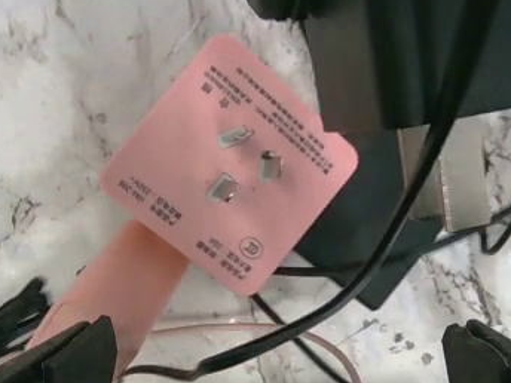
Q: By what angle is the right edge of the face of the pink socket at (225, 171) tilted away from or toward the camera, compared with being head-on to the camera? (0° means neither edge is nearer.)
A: 10 deg away
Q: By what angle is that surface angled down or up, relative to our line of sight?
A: 7 deg down
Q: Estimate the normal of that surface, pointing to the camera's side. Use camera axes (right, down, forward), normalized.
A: x=0.23, y=0.15, z=-0.96
